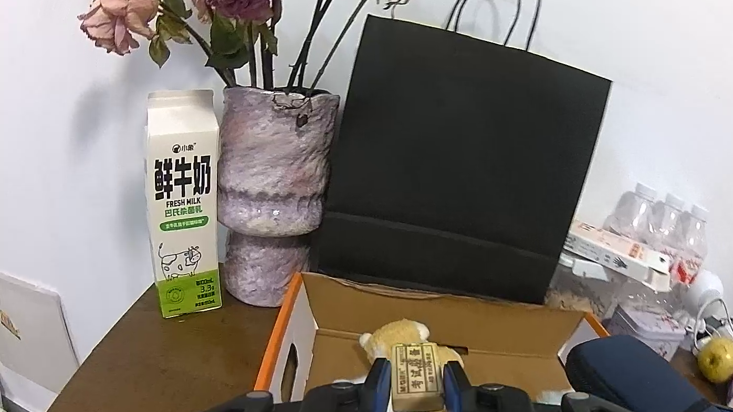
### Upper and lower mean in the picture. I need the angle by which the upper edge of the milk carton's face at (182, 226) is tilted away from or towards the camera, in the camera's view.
20 deg towards.

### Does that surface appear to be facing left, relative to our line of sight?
No.

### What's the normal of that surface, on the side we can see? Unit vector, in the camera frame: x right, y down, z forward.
x=0.54, y=0.32, z=-0.78

